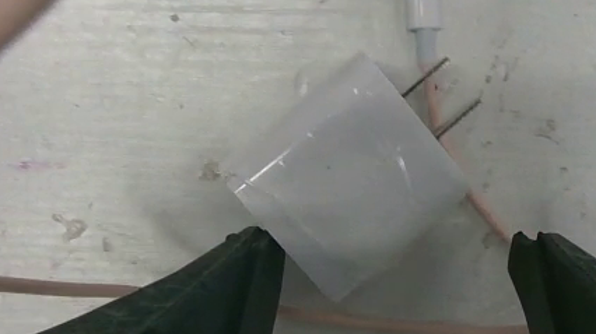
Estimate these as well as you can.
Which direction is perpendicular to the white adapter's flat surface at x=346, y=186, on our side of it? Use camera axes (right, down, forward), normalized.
x=0.02, y=0.10, z=-0.99
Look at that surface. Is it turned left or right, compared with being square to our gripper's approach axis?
right
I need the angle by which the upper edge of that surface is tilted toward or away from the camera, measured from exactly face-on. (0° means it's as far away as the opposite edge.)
8° toward
